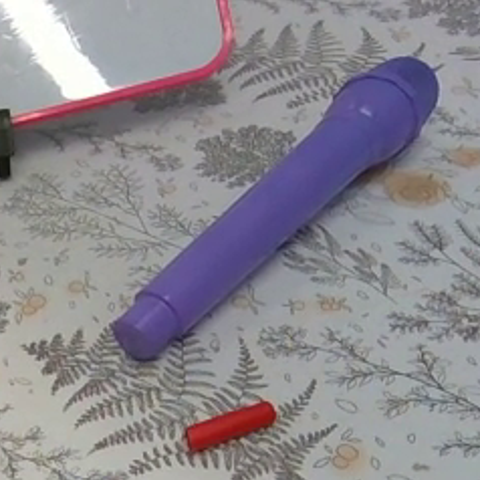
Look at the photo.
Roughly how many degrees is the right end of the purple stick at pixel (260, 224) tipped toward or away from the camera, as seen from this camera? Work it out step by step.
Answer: Ends: right (430, 67); left (124, 350)
Axis, left to right (right, down, forward): (0.57, -0.54, 0.62)
Result: away by 42 degrees
